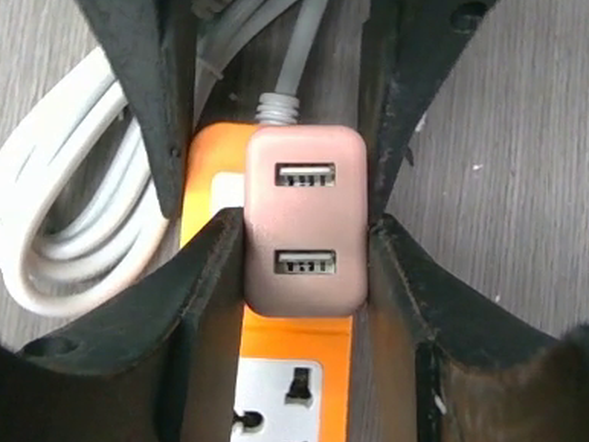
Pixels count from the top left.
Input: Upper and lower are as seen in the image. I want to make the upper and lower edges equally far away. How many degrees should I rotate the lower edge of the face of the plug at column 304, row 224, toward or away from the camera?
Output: Turn it toward the camera by 1°
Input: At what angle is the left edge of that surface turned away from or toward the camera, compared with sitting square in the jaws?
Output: Away from the camera by 1°
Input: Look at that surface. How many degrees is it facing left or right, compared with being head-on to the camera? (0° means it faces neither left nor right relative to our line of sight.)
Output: Left by 2°
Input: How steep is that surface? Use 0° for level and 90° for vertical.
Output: 4°
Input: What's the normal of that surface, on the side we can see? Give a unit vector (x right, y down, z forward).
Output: [-0.05, 0.01, -1.00]
